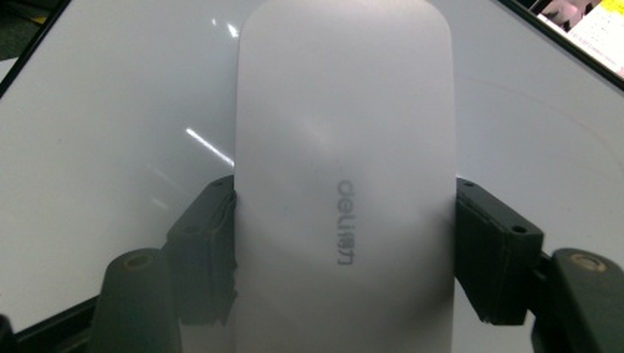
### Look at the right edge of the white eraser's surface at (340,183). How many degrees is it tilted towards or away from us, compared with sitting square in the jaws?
towards us by 1°

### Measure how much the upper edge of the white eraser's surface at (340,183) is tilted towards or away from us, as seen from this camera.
away from us by 1°

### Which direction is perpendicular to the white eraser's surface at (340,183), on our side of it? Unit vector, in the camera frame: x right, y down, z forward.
[0.00, -0.04, -1.00]

